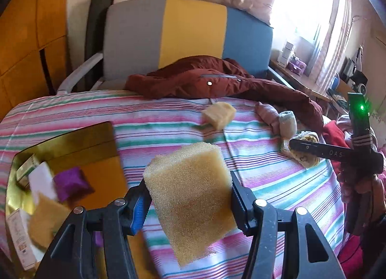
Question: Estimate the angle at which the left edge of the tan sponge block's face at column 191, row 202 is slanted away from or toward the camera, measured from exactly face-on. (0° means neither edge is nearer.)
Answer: 14 deg toward

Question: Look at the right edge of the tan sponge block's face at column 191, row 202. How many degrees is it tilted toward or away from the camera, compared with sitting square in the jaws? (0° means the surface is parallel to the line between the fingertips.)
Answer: 13 deg away

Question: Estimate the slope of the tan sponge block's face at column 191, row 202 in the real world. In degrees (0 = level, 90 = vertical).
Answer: 26 deg

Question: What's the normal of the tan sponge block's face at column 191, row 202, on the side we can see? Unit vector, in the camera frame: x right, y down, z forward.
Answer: x=0.25, y=-0.26, z=-0.93

